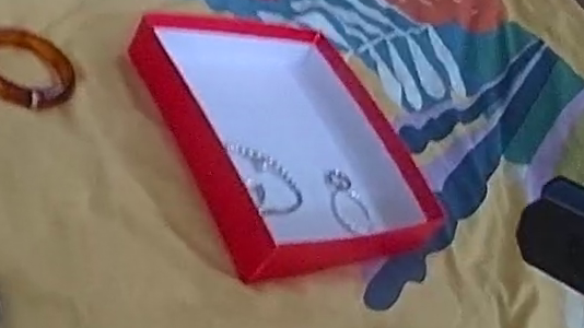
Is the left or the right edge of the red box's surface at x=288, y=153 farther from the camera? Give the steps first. Normal (right, down, forward): (0.52, -0.65, -0.55)
Result: right
